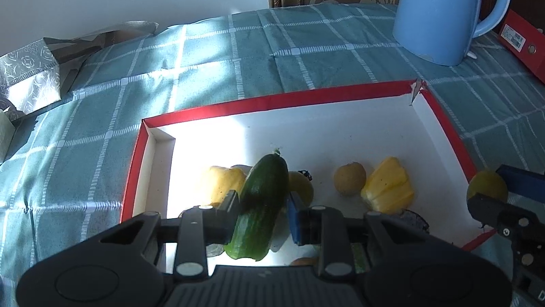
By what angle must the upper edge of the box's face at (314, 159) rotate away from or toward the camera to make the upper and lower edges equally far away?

Turn it toward the camera by 32 deg

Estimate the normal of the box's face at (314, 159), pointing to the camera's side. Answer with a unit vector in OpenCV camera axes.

x=-0.05, y=-0.55, z=-0.83

